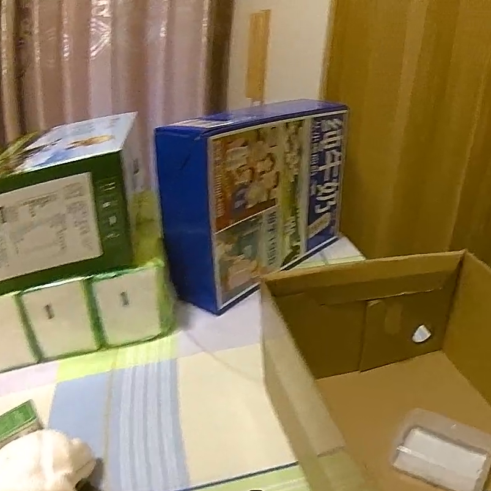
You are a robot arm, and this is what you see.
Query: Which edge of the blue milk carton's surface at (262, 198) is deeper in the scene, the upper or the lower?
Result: The lower edge
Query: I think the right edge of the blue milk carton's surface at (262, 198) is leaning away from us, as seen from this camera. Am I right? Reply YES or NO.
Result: YES
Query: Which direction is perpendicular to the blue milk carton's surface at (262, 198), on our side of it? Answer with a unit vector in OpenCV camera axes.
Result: [0.74, 0.24, -0.63]
